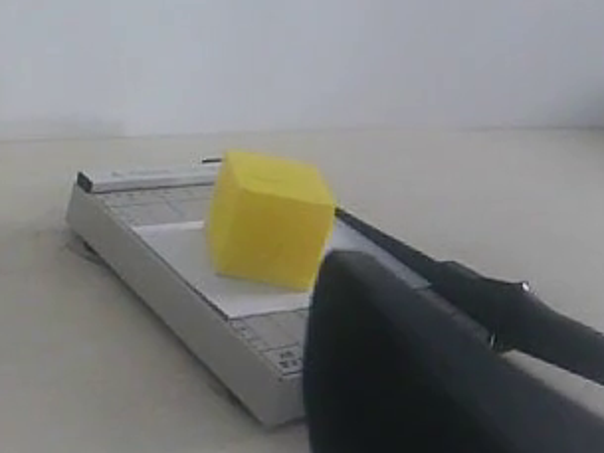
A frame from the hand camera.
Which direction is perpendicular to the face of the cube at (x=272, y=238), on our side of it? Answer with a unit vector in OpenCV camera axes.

x=0.16, y=0.47, z=-0.87

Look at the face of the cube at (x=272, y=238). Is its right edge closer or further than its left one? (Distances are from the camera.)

Further

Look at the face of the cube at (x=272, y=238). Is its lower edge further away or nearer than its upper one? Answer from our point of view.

Further away

